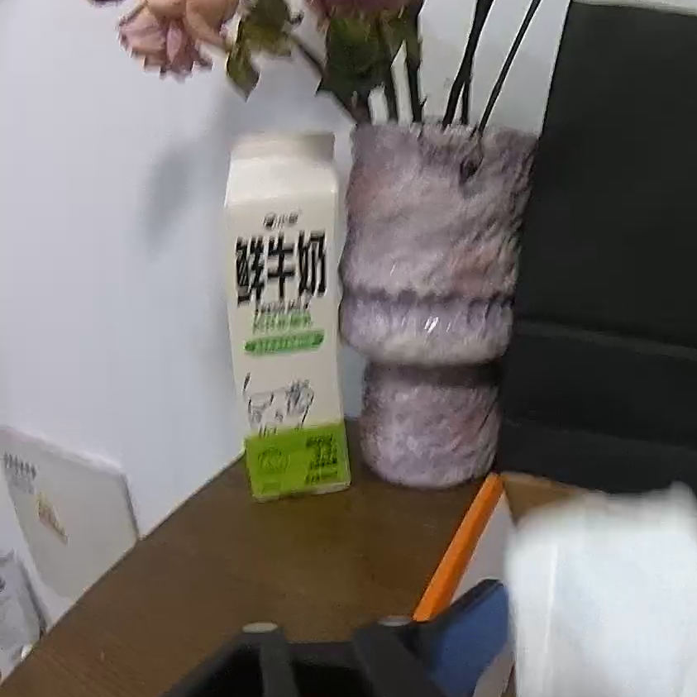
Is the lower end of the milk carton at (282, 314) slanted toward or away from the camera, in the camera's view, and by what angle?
Away from the camera by 13°

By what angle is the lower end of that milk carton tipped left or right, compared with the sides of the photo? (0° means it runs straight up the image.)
Right by 4°

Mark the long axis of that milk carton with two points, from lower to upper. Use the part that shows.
(305, 494) and (282, 133)

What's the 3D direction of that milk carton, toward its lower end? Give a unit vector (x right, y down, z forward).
[0.07, 0.96, 0.27]

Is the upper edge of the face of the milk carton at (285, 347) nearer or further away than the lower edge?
Nearer

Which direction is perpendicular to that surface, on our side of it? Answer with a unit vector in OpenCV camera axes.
[0.14, 0.28, -0.95]

